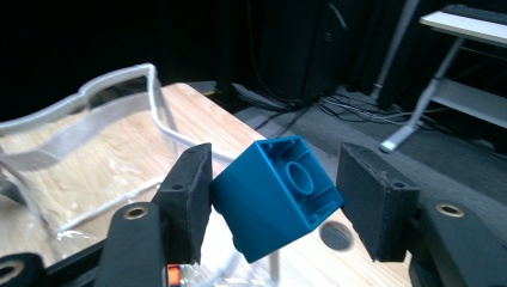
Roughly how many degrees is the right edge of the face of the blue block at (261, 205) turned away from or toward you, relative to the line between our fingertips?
toward by 36 deg
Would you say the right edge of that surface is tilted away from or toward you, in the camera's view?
toward
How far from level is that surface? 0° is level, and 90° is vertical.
67 deg
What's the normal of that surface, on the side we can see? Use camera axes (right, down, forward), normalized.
x=-0.58, y=0.11, z=-0.81
